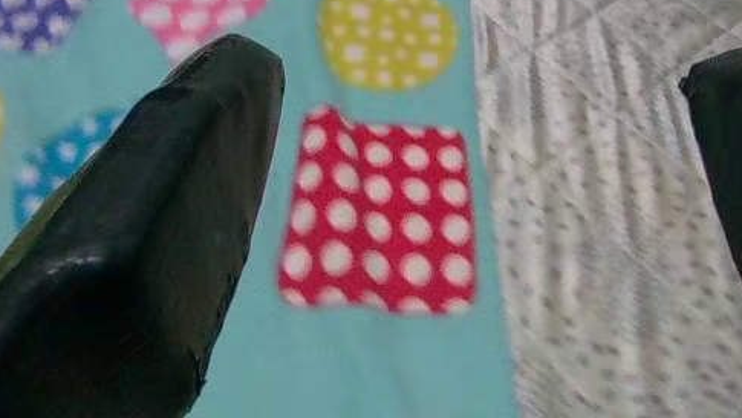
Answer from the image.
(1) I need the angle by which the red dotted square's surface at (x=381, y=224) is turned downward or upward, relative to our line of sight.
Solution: 27° up
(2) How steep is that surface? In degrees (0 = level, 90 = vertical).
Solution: 2°
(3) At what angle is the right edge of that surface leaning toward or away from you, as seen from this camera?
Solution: 9° away
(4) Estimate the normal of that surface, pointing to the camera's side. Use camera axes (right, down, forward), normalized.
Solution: [0.12, -0.47, -0.87]
